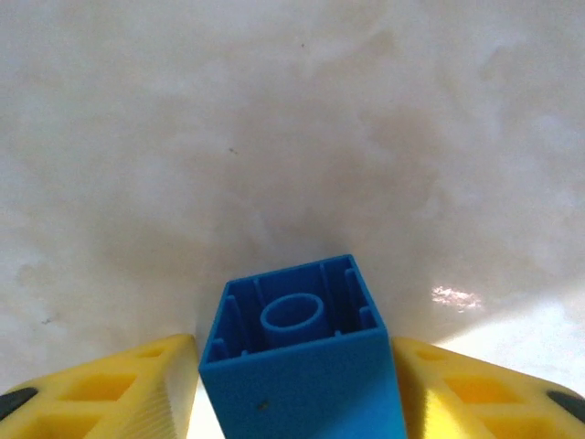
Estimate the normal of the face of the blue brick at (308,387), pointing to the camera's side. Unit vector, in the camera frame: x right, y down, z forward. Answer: [0.02, 0.24, -0.97]
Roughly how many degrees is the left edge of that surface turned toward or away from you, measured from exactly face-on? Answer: Toward by 4°
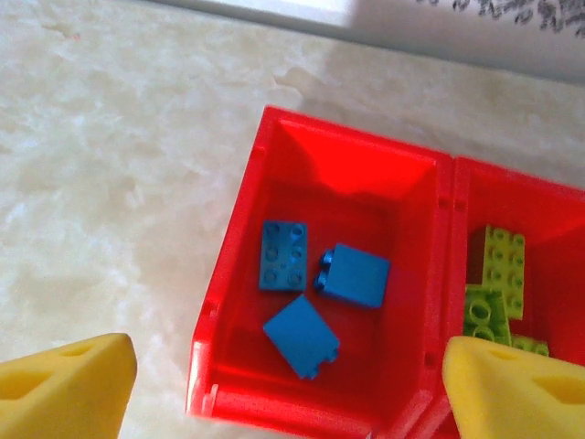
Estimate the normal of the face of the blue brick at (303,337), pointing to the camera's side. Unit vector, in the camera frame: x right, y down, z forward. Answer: [0.12, -0.33, -0.94]
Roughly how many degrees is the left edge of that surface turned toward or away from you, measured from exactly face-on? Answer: Toward by 8°
